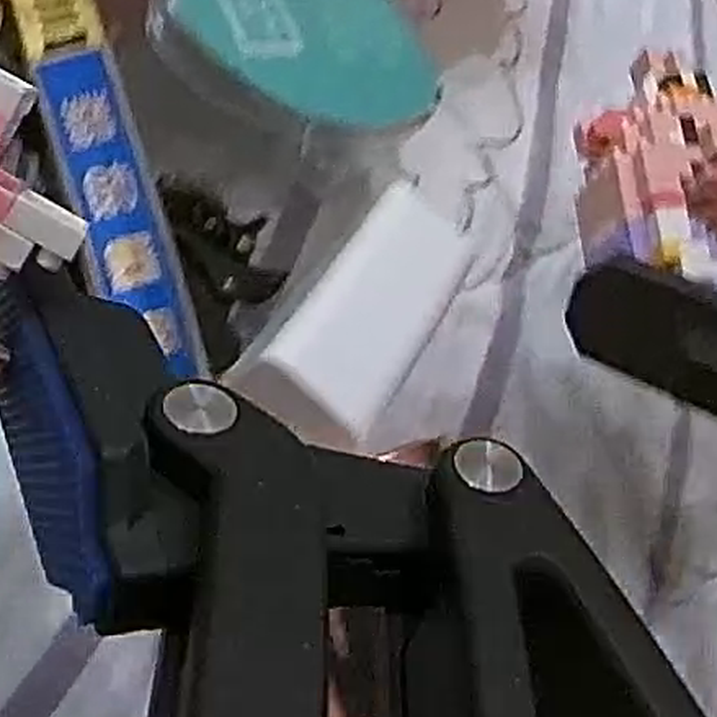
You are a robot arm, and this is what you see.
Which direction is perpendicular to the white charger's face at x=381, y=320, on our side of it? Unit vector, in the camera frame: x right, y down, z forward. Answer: x=0.56, y=-0.38, z=-0.74
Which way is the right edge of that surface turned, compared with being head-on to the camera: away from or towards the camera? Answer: away from the camera
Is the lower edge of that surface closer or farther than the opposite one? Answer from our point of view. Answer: closer
